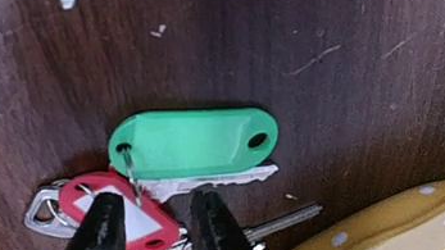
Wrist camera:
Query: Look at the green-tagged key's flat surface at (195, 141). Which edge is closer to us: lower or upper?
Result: upper
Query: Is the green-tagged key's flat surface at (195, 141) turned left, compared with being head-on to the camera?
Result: no
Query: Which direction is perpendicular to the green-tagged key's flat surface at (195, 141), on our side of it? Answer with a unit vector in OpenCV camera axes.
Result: (0.36, 0.56, -0.75)
